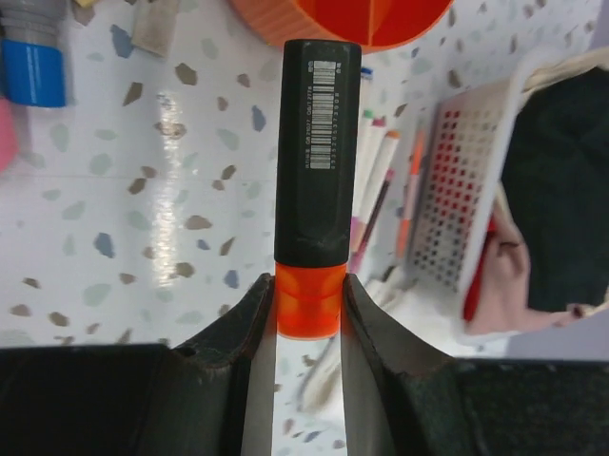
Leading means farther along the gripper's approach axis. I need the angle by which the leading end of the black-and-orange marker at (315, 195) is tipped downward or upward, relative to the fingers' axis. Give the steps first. Ends: upper (324, 40); lower (306, 339)
Axis, lower to upper (right, down, forward): x=0.05, y=-0.96, z=-0.29
Fingers: x=0.01, y=-0.76, z=0.65
Result: 57° upward
